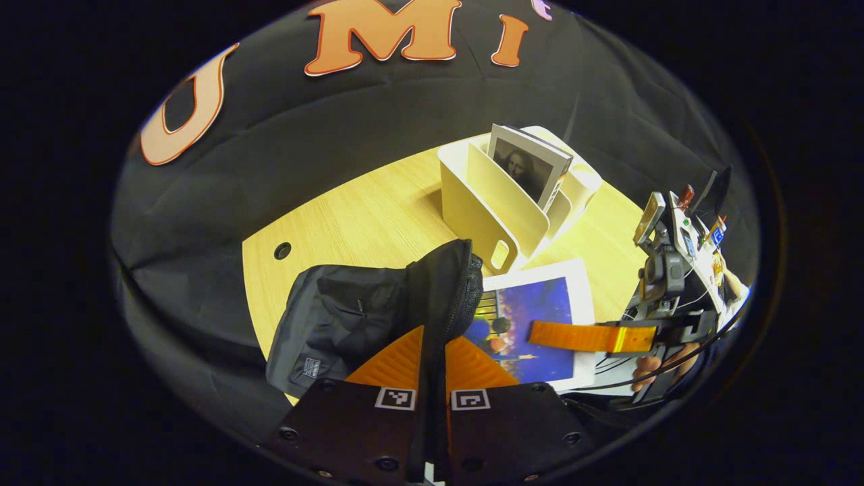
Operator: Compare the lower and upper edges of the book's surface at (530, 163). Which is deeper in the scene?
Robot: Lower.
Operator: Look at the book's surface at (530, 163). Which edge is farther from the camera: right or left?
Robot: Left.
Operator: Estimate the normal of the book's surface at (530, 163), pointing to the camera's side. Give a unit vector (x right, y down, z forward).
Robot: (-0.83, 0.45, -0.33)
